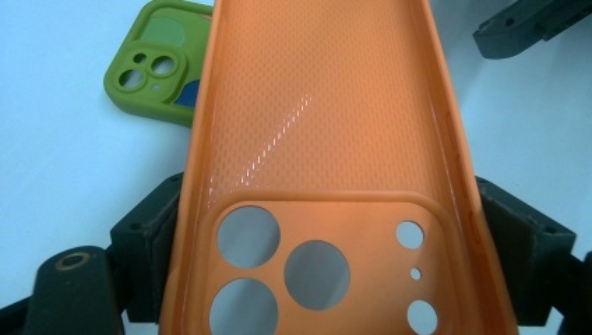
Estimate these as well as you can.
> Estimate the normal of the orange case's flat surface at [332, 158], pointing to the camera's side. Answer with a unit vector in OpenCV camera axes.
[0.03, -0.41, -0.91]
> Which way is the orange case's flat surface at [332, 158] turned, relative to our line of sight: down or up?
Up.
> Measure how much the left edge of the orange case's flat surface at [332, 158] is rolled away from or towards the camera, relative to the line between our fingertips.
2° towards.
